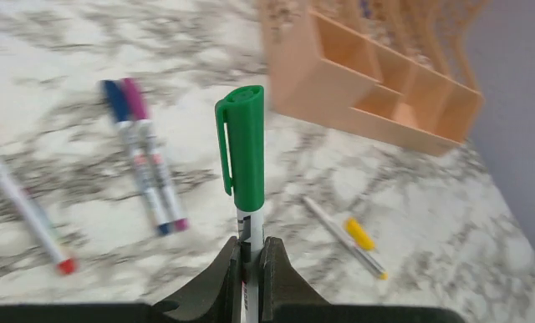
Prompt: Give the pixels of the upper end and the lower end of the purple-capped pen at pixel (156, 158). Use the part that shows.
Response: (126, 78) and (183, 230)

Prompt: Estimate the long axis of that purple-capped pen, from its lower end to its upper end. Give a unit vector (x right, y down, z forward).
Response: x=-0.39, y=-0.88, z=0.29

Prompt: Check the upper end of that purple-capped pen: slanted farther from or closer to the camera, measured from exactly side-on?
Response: Farther from the camera.

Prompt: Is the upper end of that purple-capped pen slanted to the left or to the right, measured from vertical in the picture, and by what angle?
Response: To the left by 20°.

